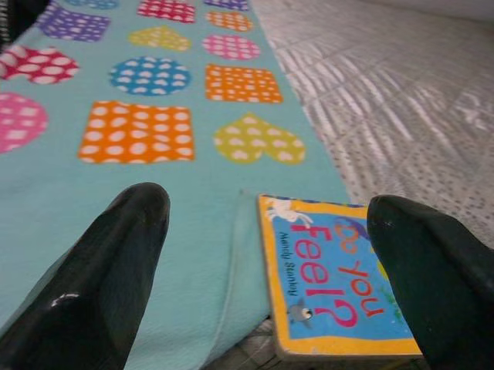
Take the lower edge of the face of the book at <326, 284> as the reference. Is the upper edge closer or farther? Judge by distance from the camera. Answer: farther
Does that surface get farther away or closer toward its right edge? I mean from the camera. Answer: farther away
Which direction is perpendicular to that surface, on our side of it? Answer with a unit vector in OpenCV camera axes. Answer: [0.22, -0.73, -0.65]
